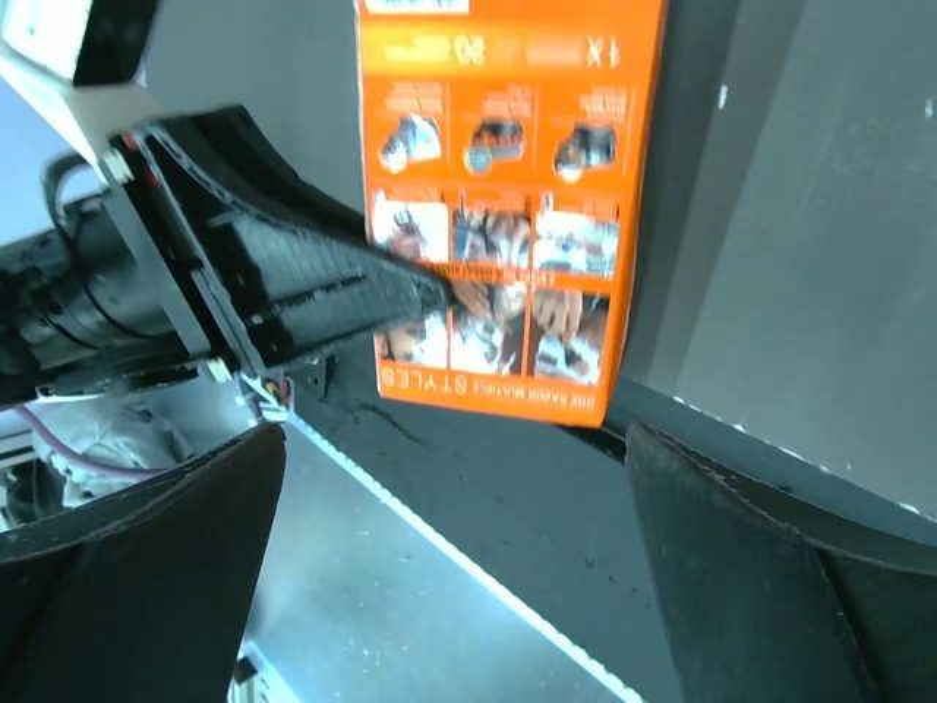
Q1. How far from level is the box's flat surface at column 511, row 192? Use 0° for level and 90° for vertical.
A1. 32°

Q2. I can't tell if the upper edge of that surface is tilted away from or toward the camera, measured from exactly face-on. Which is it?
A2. toward

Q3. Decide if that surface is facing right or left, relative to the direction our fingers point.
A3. left

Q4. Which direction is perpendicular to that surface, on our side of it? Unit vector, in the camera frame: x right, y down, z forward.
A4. (-0.20, 0.41, -0.89)

